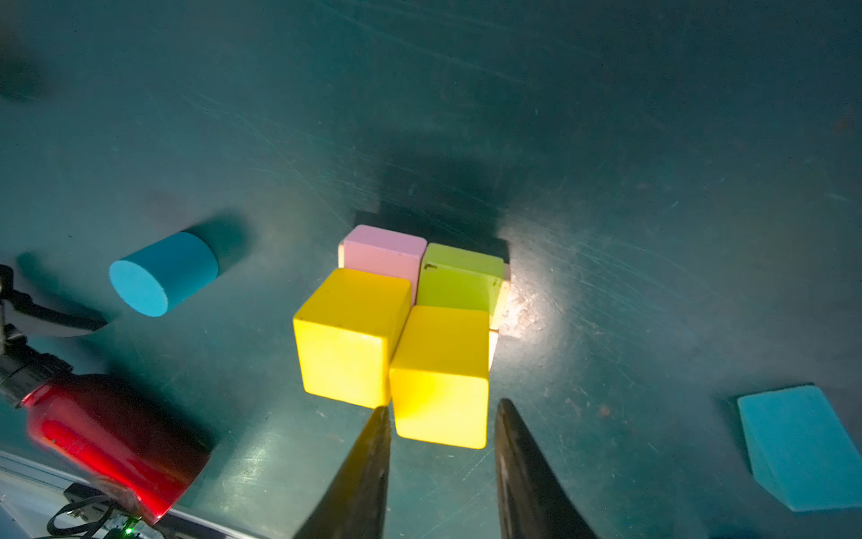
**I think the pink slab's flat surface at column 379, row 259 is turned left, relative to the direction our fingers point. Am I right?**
yes

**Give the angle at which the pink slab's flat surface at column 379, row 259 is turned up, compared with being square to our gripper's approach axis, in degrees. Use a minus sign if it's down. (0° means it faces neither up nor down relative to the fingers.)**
6

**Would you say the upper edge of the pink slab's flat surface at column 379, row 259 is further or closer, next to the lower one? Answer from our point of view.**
closer

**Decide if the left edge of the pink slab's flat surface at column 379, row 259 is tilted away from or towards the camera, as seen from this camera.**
away

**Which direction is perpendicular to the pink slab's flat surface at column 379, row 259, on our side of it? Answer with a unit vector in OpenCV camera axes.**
x=-0.19, y=0.41, z=-0.89

